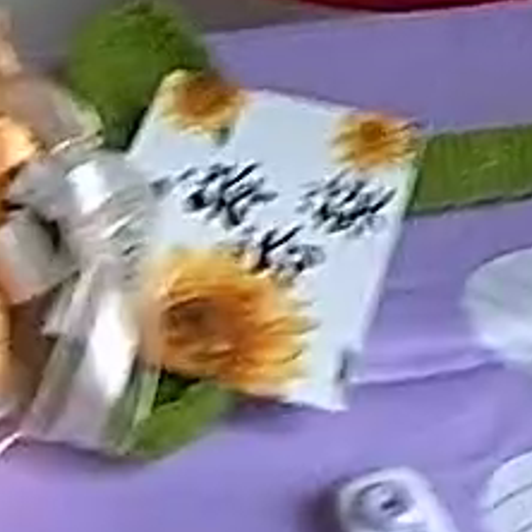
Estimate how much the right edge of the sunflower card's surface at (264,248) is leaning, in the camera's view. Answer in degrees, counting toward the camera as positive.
4
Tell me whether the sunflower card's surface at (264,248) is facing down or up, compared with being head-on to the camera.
up
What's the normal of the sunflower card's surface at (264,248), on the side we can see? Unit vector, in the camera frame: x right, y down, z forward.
x=-0.06, y=-0.61, z=-0.79
